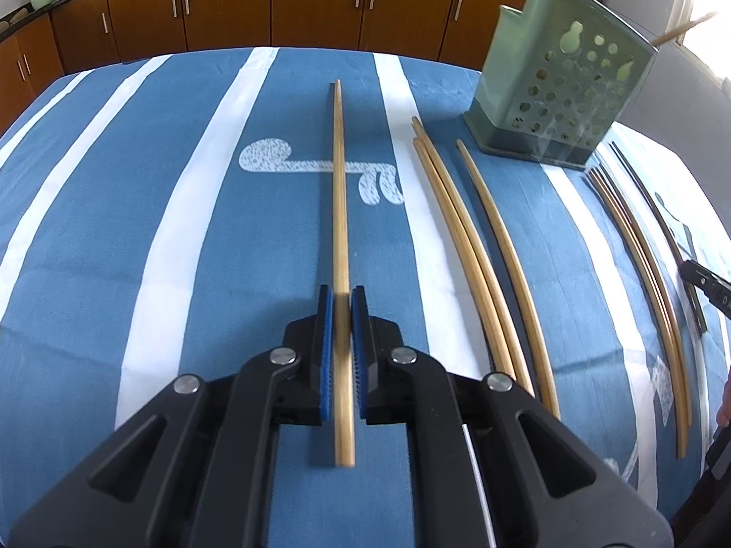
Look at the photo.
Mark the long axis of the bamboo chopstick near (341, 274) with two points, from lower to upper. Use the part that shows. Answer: (345, 467) and (337, 80)
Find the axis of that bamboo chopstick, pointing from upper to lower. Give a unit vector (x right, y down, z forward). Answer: x=0.06, y=0.87, z=-0.49
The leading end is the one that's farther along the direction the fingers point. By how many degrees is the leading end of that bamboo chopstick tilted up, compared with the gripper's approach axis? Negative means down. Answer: 35
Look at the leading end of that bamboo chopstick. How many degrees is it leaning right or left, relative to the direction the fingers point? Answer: Left by 1 degree.
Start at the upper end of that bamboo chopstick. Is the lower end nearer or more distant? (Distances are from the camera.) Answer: Nearer.
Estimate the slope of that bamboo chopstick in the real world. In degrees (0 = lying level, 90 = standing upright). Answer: 1 degree.
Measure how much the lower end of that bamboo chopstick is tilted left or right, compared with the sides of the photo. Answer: Right by 1 degree.
